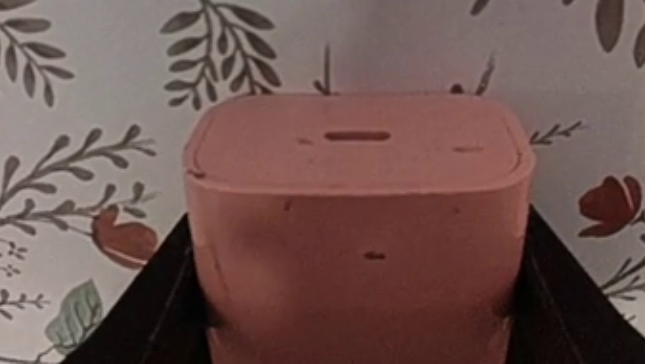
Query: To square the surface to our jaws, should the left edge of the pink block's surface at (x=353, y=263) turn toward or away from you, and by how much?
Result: Turn it 1 deg away from me.
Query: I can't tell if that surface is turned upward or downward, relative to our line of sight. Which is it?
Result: Down.
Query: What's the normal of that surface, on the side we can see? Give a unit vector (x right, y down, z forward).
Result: [-0.03, 0.54, -0.84]
